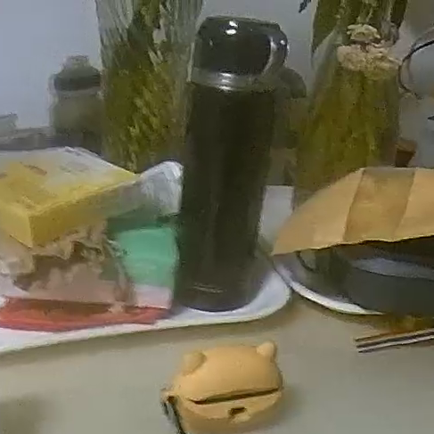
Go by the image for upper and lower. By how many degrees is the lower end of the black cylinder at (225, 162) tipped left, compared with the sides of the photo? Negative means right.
6
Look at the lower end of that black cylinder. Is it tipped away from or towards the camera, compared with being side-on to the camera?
away
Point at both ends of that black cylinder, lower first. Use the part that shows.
(210, 310) and (240, 17)
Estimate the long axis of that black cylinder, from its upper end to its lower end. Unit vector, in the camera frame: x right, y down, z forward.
[-0.08, 0.92, 0.39]
